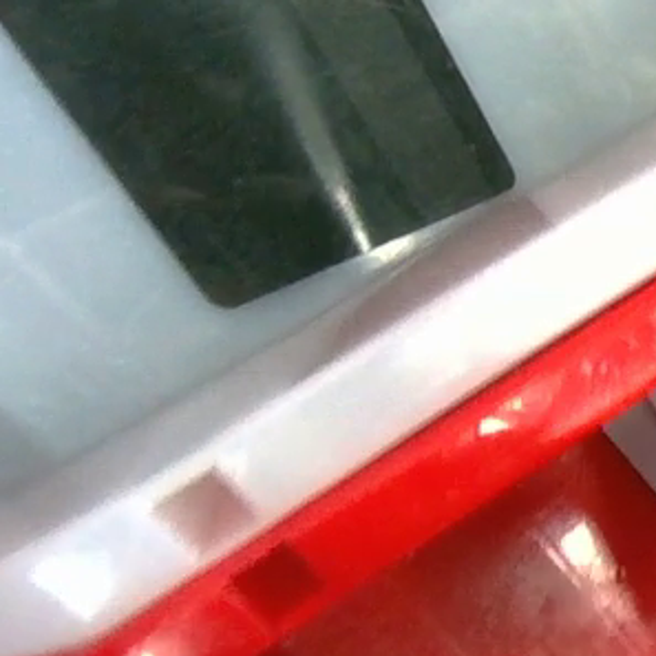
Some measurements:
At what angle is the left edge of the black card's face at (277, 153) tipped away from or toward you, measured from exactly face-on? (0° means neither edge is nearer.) 1° away.
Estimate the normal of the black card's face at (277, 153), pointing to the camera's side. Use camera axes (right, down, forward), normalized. x=0.01, y=0.04, z=-1.00
